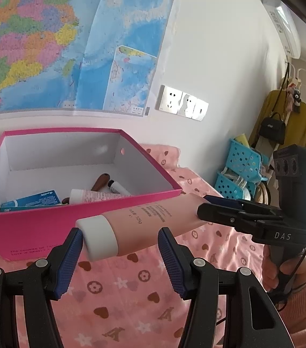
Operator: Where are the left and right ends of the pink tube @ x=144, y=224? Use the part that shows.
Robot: x=80, y=243 and x=207, y=201
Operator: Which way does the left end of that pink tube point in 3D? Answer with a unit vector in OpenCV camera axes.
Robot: x=-0.77, y=0.11, z=-0.63
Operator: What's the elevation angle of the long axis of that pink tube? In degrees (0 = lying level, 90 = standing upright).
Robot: 2 degrees
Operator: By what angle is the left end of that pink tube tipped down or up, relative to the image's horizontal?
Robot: 18 degrees down
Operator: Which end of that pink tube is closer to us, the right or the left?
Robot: the left end
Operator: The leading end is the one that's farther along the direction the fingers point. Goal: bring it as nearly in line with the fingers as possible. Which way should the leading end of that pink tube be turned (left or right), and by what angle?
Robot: turn it 62 degrees left
